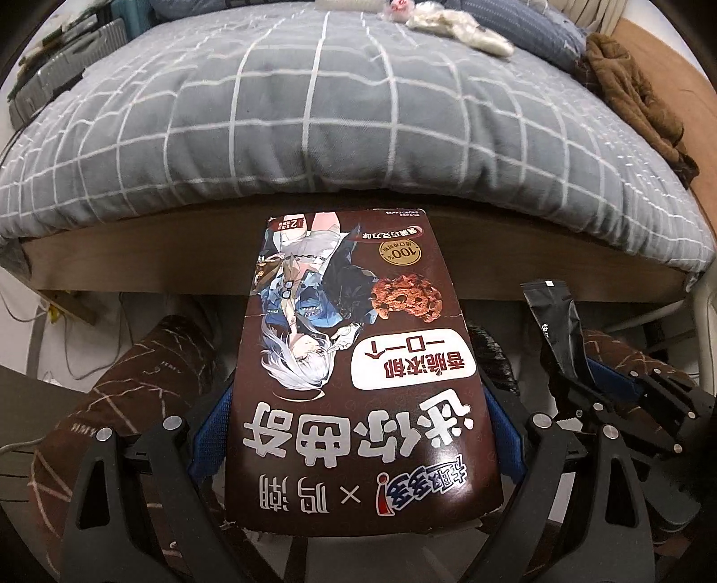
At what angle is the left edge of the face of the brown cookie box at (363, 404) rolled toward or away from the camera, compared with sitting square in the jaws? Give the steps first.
Normal (right, down, forward): x=-0.04, y=-0.62, z=-0.79
Line between the fingertips: x=1.00, y=0.01, z=0.02
Result: 3° away
